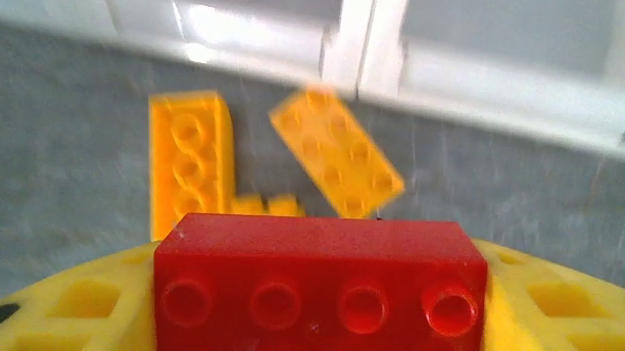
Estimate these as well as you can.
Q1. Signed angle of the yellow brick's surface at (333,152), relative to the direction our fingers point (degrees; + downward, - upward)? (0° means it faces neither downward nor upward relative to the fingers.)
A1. -32

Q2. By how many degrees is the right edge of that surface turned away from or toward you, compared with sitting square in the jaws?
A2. Toward me by 5°.

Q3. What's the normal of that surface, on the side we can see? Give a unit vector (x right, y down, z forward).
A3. [-0.13, 0.06, -0.99]

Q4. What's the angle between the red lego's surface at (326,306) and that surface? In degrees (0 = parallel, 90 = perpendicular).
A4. 9°.

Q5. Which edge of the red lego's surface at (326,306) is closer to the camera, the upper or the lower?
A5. The upper edge.

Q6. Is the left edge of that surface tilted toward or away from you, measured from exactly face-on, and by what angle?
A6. Toward me by 2°.

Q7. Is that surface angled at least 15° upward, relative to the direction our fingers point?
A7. Yes.

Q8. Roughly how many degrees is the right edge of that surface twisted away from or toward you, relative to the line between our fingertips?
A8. Away from me by 2°.

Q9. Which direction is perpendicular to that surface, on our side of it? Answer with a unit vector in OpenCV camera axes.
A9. [0.00, 0.15, -0.99]

